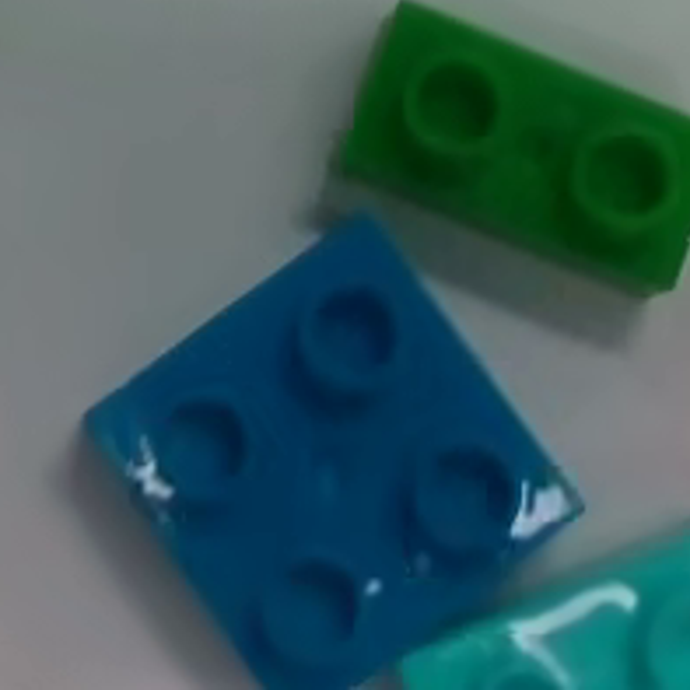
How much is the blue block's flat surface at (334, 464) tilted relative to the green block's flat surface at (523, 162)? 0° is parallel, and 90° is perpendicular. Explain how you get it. Normal (right, down, forward): (0.07, -0.02, -1.00)
Other normal: (0.03, 0.01, -1.00)
Result: 3 degrees
